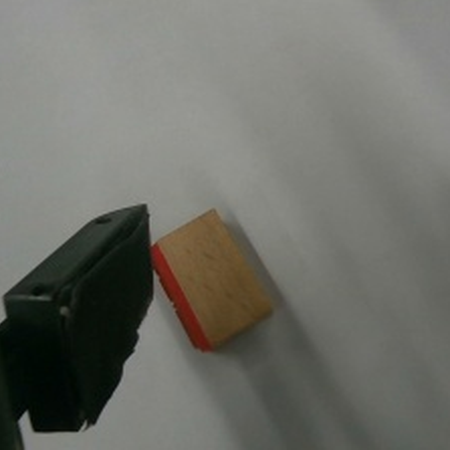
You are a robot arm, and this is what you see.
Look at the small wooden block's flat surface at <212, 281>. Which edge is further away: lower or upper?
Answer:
Upper
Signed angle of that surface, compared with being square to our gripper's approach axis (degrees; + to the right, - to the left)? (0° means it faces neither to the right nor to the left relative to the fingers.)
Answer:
0
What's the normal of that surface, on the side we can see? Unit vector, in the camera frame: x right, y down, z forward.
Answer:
(-0.11, -0.27, -0.96)
